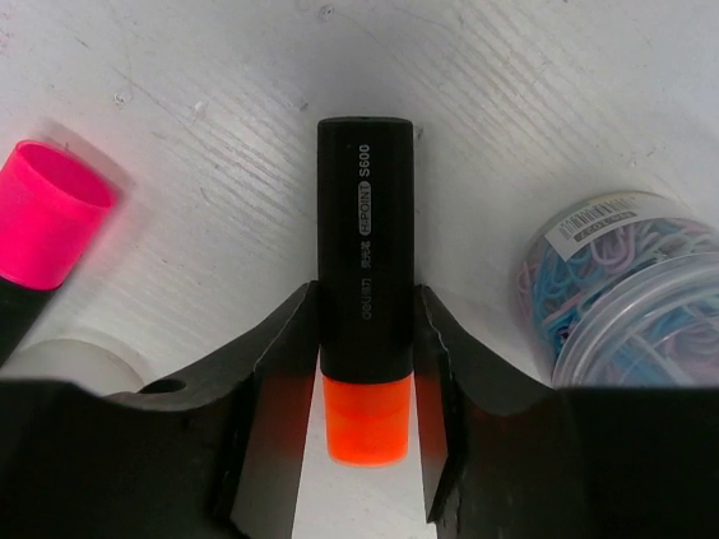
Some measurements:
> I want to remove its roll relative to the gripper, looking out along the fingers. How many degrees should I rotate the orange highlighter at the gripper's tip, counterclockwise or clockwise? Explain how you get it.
Ends: upper (366, 117); lower (367, 466)
Axis, lower to upper (right, down, forward): [-0.01, -0.93, -0.37]
Fingers: [0.04, -0.81, 0.58]
Result: 0°.
